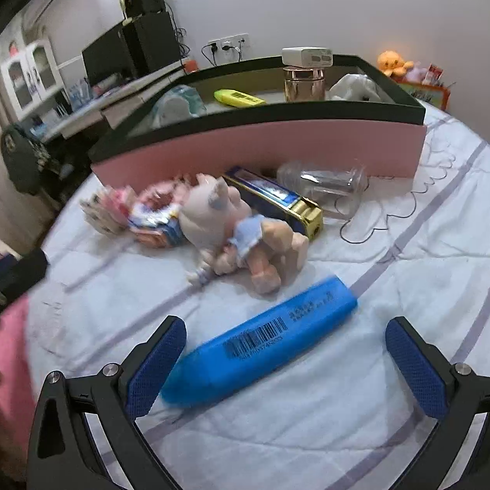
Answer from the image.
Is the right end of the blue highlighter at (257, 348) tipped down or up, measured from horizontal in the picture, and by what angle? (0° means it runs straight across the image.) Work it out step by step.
Ends: right (348, 286); left (162, 401)
Result: 32° up
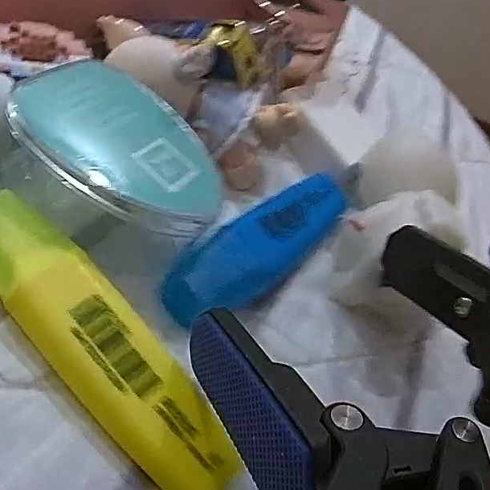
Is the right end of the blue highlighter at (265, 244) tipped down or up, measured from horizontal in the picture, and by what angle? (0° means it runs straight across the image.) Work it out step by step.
Ends: right (358, 170); left (165, 310)
Result: 36° up
